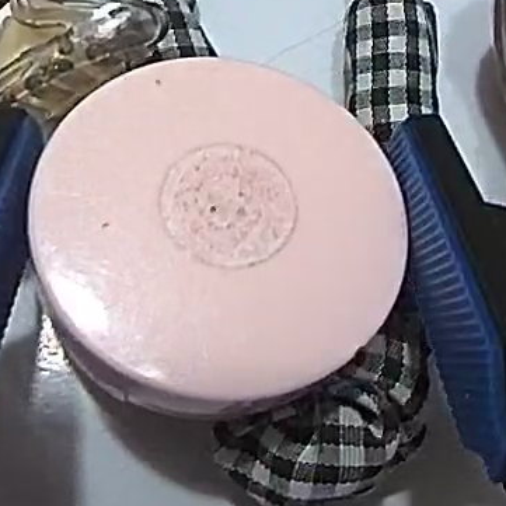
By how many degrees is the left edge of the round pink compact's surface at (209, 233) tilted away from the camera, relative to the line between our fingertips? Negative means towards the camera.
-6
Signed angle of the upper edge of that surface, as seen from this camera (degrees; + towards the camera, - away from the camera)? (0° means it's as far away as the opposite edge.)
-14
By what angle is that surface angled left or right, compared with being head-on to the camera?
Right by 7°.
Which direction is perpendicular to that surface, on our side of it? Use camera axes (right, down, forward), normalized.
x=0.17, y=-0.21, z=-0.96
